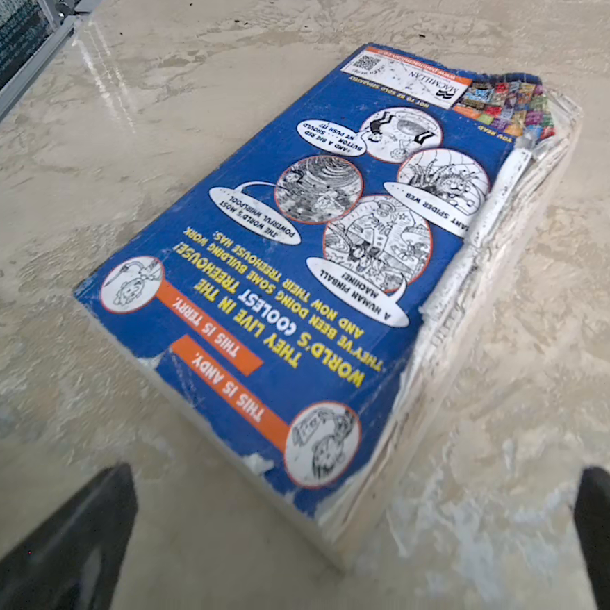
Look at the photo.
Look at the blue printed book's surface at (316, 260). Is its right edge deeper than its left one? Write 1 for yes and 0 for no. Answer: 0
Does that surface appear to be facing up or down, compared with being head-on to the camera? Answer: up
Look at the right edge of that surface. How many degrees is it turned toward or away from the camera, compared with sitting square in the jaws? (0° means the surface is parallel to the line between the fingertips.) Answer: toward the camera by 4°
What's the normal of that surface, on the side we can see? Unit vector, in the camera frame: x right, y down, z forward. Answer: [-0.14, -0.52, -0.84]
